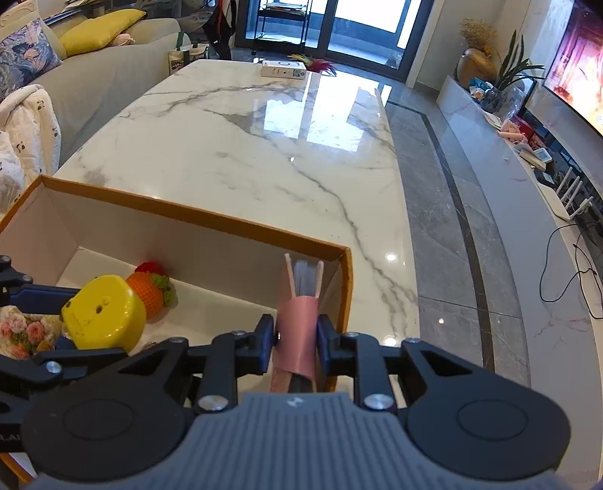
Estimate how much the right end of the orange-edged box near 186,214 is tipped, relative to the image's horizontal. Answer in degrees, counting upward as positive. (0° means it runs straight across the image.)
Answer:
-14
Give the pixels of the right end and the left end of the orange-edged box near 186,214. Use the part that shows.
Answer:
369,261 and 10,173
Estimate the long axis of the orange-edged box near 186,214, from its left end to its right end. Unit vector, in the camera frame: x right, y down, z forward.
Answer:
x=0.97, y=0.25, z=0.01
